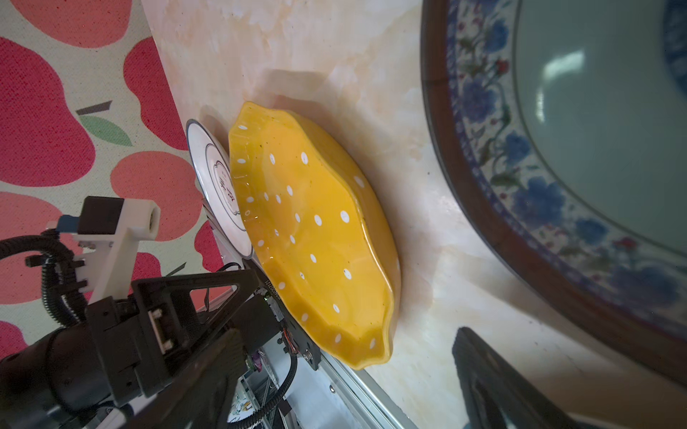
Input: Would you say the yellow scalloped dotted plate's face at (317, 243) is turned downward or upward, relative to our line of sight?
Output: Downward.
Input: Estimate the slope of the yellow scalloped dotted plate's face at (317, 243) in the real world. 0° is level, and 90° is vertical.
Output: 1 deg.
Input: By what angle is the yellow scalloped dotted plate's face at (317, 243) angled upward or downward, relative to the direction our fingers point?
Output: 5 deg downward.
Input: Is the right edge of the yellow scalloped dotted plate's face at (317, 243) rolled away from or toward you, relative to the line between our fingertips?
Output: Toward me.
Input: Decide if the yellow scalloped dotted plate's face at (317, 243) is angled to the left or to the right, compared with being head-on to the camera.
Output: To the left.
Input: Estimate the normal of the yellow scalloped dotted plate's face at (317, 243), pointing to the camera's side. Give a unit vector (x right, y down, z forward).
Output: x=-0.71, y=0.39, z=-0.59
